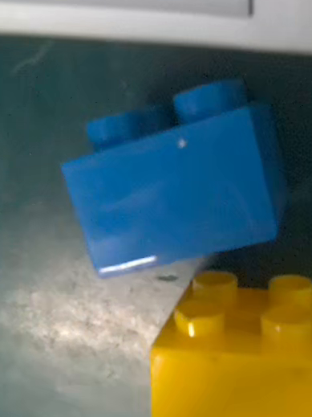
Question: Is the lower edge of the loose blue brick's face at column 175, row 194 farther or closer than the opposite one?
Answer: farther

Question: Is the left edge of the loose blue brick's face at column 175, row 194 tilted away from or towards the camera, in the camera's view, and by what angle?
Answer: 12 degrees away

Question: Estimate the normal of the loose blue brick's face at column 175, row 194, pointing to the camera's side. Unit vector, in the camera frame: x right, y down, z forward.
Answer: [-0.25, 0.17, -0.95]

